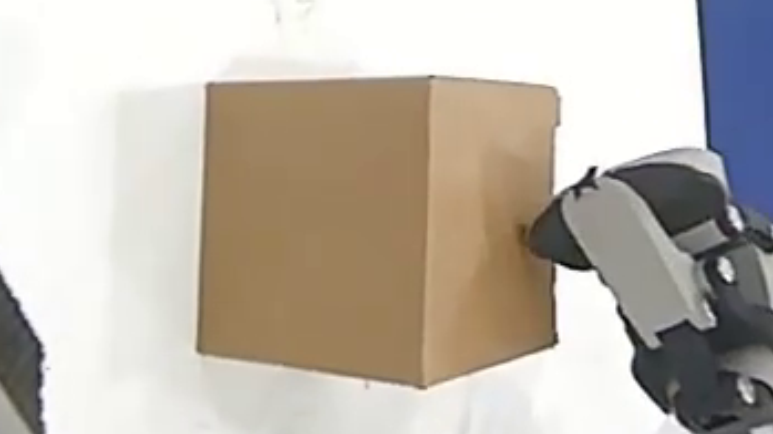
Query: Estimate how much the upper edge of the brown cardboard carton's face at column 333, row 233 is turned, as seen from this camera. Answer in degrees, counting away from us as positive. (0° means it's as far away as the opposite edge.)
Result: -4
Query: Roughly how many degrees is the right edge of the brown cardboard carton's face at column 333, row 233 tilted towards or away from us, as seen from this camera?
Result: towards by 38°
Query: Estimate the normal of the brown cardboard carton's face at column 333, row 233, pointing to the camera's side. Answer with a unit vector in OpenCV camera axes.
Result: [-0.57, 0.04, -0.82]
